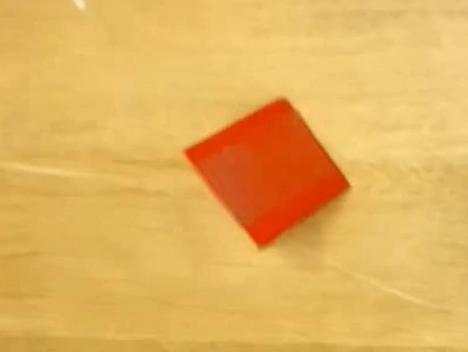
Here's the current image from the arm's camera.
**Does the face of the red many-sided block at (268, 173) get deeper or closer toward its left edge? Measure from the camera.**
closer

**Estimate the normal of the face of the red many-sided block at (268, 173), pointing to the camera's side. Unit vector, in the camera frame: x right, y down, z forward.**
(0.37, -0.33, -0.87)

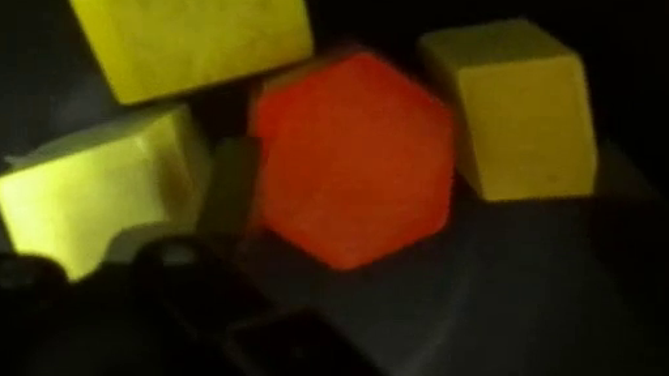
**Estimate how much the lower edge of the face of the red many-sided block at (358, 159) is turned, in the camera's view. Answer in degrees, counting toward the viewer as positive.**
-10

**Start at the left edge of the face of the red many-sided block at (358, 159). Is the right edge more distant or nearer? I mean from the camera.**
more distant

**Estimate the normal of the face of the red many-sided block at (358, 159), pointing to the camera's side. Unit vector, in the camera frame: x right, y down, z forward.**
(0.18, 0.21, -0.96)

